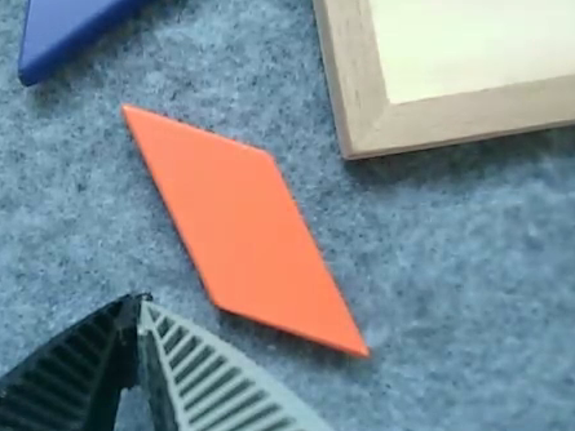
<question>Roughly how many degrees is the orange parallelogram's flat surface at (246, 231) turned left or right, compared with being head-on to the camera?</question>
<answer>5° right.</answer>
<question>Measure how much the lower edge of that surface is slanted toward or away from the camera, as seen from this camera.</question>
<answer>2° toward the camera.</answer>
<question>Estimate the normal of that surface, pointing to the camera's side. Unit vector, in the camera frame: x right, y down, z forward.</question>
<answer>(0.16, -0.06, -0.98)</answer>
